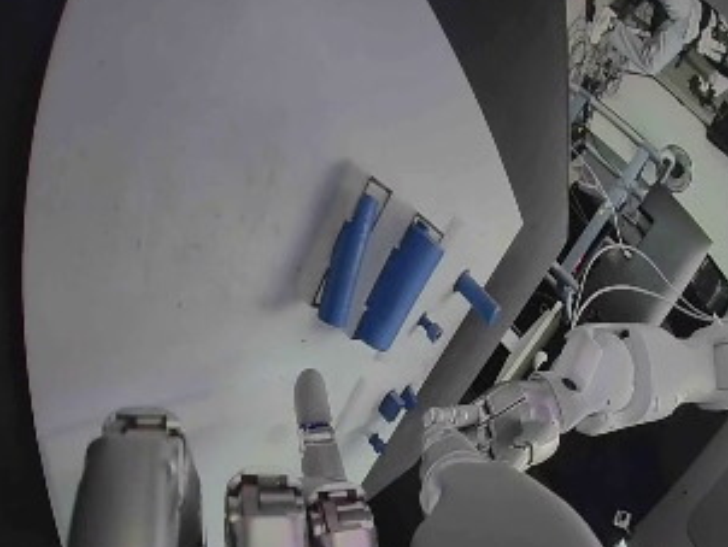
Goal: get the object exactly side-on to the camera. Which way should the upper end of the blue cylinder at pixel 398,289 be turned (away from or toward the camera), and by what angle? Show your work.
Ends: upper 430,230; lower 367,347
Axis, lower to upper (right, down, forward): x=0.50, y=-0.84, z=-0.22
Result: Turn it 12 deg away from the camera.
